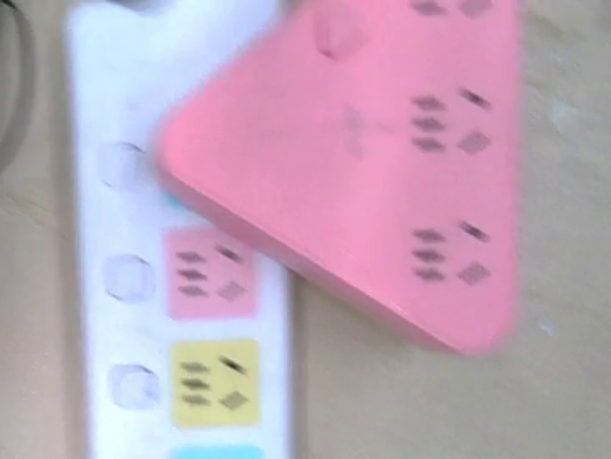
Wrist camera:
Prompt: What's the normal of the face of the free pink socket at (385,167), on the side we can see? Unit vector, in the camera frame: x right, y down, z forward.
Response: (0.23, -0.09, -0.97)

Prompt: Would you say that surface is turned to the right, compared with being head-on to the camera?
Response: Yes

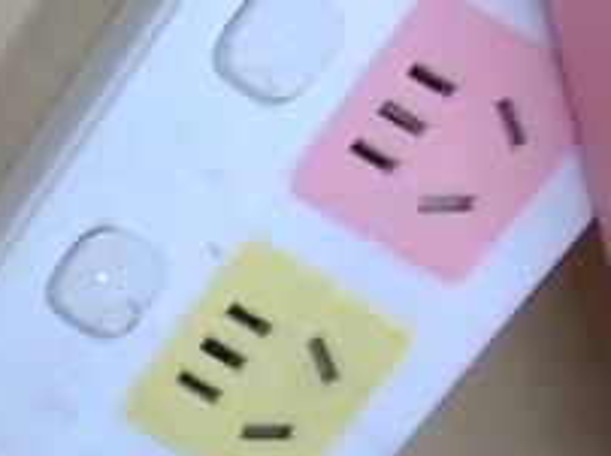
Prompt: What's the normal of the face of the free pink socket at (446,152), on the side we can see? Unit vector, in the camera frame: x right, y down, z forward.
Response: (0.46, -0.05, -0.88)

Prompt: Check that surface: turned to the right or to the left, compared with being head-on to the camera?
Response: To the right

